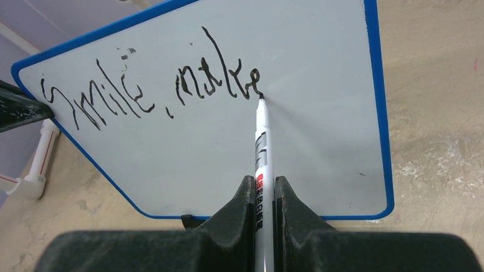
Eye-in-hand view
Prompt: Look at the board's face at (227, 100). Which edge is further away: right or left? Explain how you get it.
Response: Normal (right, down, forward): x=-0.30, y=0.61, z=-0.73
Result: left

